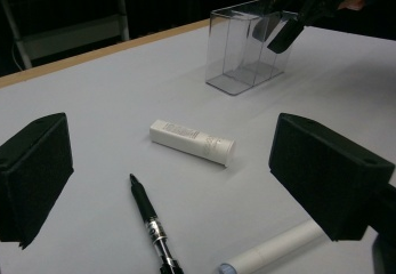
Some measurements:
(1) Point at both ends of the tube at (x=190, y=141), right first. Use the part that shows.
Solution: (x=232, y=154) and (x=149, y=129)
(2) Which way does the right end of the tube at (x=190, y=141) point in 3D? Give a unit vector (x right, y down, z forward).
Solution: (0.91, 0.27, -0.33)
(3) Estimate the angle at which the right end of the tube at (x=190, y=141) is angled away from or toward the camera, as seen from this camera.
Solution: toward by 21 degrees
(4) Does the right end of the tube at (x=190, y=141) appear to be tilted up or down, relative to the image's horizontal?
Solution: down
